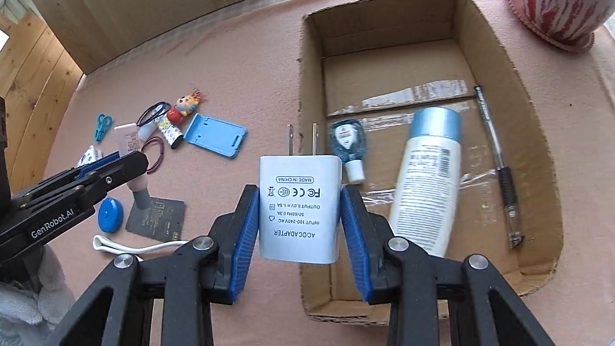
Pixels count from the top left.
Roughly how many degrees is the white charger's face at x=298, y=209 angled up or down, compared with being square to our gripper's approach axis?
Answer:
Up by 27°
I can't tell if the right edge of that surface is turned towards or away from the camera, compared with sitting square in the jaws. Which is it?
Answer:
Towards
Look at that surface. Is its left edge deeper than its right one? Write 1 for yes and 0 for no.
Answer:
1
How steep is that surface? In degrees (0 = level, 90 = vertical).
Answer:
19°
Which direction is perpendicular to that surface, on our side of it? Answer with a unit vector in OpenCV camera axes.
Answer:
(-0.18, -0.03, -0.98)
